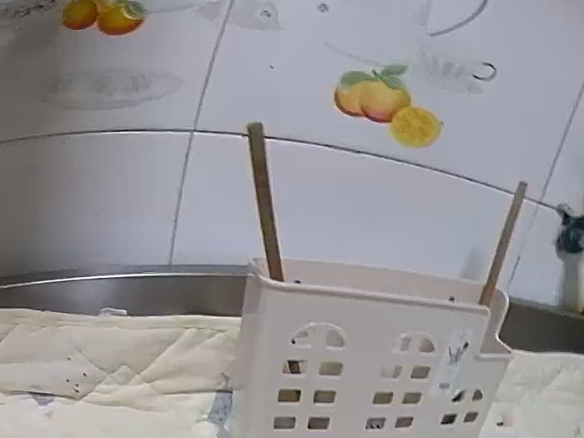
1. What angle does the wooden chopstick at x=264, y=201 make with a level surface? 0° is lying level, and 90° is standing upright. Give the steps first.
Ends: upper x=254, y=121; lower x=277, y=282
Axis, lower to upper (right, down, forward): (-0.13, -0.87, -0.48)
Up: (0.18, -0.97, -0.15)
Result: 63°
